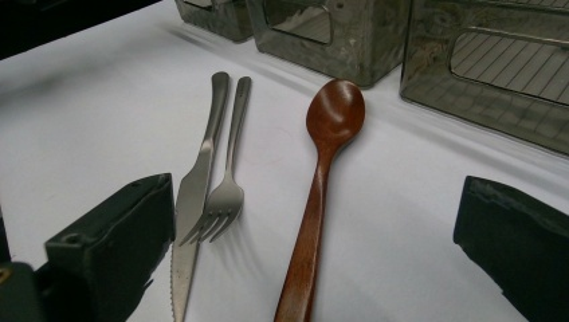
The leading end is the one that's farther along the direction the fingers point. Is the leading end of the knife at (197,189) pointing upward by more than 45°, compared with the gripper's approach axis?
no
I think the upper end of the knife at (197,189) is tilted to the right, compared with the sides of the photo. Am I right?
yes
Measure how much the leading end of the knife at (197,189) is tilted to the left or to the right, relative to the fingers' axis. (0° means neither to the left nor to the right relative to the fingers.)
to the left by 1°
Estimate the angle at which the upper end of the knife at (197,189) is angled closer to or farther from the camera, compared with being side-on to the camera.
farther from the camera by 43°
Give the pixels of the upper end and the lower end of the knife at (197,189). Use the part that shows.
(225,72) and (166,320)
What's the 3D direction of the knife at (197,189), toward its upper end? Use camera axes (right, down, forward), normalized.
[-0.01, -0.73, 0.68]
